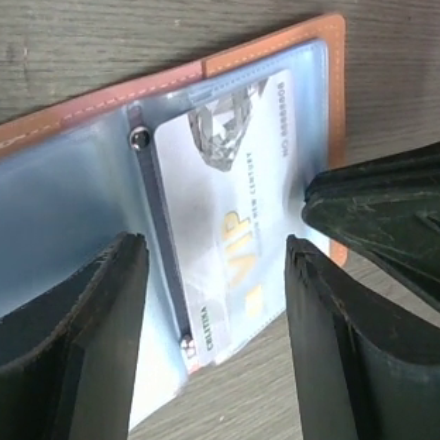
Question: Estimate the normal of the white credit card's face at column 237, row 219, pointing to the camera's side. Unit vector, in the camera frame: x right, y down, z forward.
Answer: x=0.64, y=0.35, z=-0.69

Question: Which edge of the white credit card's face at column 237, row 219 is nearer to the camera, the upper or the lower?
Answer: The upper edge

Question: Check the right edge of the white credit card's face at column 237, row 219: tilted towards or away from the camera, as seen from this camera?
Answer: Away from the camera

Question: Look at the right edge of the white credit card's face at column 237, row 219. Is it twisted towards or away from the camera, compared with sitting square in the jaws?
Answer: Away from the camera

